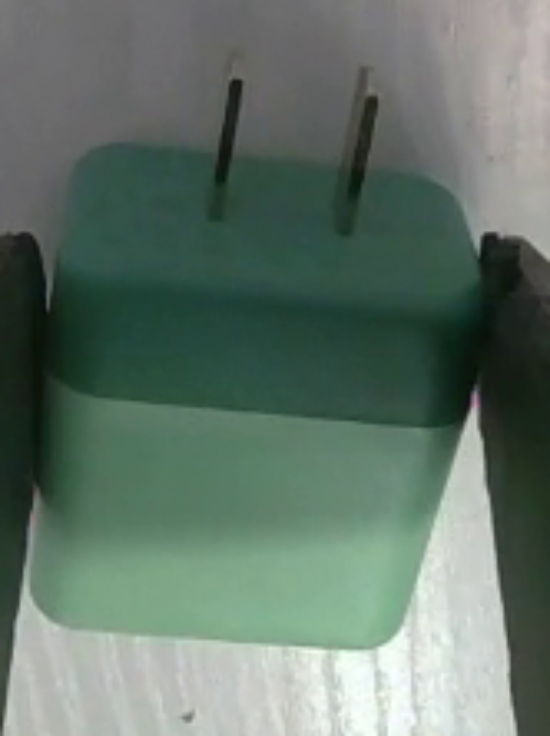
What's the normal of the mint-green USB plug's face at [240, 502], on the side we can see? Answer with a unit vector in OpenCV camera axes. (0.05, 0.63, -0.78)
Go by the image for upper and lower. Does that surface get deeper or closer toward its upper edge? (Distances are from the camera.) Closer.
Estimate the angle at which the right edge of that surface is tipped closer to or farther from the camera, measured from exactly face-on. Farther from the camera by 2 degrees.
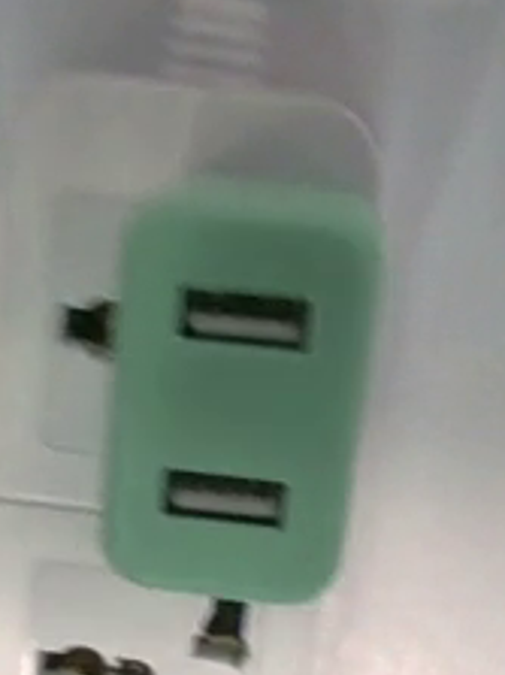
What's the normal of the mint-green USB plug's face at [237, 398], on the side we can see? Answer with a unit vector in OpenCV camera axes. (-0.03, 0.16, -0.99)
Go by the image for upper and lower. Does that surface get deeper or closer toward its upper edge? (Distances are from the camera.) Closer.
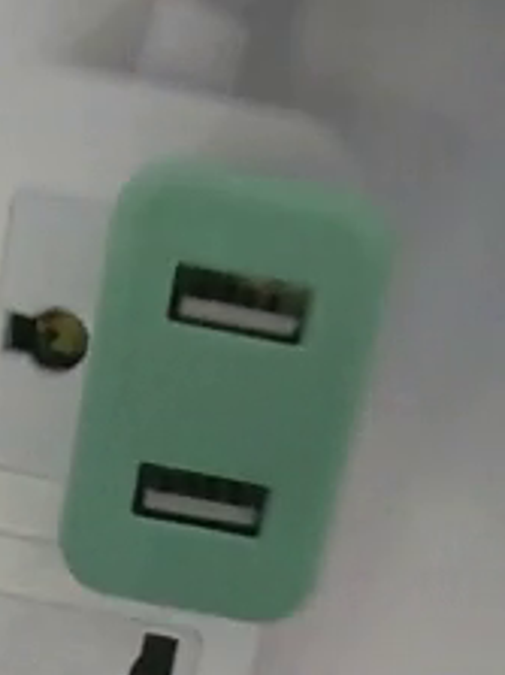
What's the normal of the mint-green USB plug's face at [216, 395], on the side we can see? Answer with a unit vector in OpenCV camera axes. (0.05, 0.03, -1.00)
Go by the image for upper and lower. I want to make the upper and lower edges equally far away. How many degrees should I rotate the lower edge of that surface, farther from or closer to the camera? Turn it closer to the camera by 4 degrees.
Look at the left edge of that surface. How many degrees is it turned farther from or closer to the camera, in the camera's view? Closer to the camera by 1 degree.
